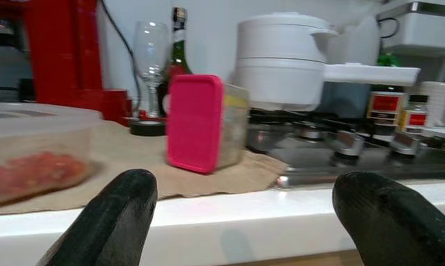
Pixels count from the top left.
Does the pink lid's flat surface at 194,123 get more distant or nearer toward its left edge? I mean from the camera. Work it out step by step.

Normal (right, down, forward): [-0.55, 0.03, -0.83]
Result: More distant

